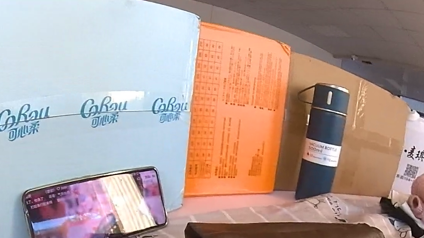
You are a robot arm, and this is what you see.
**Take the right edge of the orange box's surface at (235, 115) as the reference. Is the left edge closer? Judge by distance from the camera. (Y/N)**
Y

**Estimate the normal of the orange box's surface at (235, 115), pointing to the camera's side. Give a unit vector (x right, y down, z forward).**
(0.42, 0.04, -0.91)

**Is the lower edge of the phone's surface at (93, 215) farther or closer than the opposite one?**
closer

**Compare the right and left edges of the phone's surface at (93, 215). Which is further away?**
right

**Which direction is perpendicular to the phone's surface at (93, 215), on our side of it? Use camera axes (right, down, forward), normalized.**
(0.67, -0.37, -0.64)

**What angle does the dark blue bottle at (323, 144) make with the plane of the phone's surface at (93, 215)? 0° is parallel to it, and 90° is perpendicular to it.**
28°

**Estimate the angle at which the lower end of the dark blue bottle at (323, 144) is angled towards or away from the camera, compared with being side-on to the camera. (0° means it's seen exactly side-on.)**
away by 5°

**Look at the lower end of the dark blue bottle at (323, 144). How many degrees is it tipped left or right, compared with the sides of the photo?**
left by 10°

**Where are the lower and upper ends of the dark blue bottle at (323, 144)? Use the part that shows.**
(311, 203) and (333, 85)

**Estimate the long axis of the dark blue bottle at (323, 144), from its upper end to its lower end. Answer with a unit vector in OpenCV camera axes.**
(-0.09, 0.99, 0.06)

